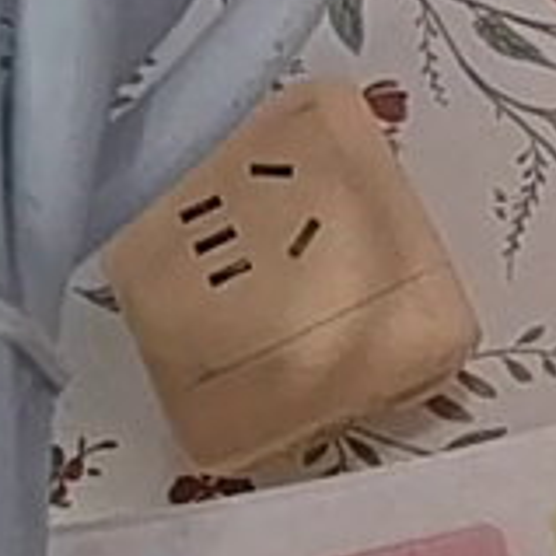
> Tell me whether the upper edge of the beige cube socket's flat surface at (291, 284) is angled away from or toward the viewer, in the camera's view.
Away from the viewer.
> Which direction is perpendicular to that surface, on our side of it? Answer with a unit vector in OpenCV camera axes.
[-0.10, -0.17, -0.98]
